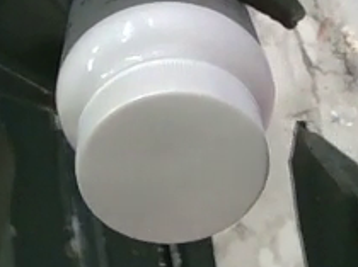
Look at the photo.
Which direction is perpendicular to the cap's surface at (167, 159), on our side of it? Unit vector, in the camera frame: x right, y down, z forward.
(0.00, 0.51, -0.86)
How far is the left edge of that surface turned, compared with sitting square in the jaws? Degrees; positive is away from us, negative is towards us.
0
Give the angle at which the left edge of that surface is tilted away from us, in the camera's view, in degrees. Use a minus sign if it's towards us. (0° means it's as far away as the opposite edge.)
1
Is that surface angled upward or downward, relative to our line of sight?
Down
